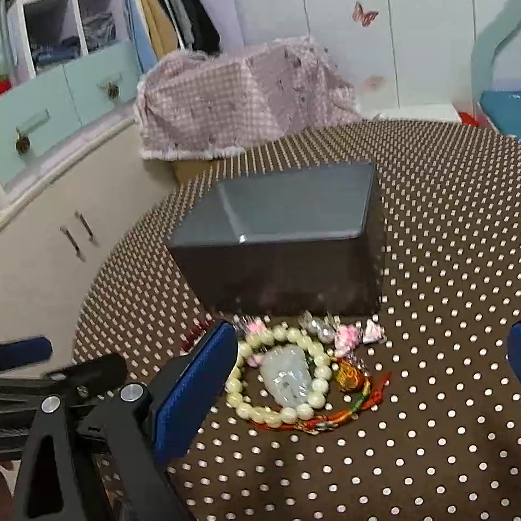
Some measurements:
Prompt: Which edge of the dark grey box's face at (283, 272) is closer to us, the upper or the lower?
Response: upper

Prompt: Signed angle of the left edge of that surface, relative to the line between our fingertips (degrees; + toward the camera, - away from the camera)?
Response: -5

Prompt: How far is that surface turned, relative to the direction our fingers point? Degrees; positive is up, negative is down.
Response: -22

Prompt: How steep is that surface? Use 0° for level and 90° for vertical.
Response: 89°

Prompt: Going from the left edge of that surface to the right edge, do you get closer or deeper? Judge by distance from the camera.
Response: closer

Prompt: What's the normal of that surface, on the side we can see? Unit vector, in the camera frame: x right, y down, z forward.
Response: [-0.33, 0.66, -0.67]

